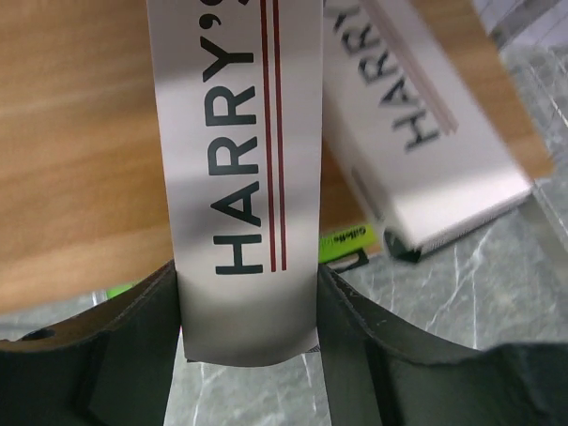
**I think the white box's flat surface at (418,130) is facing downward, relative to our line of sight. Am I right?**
Nope

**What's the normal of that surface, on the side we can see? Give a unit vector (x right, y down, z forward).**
(0.05, -0.28, -0.96)

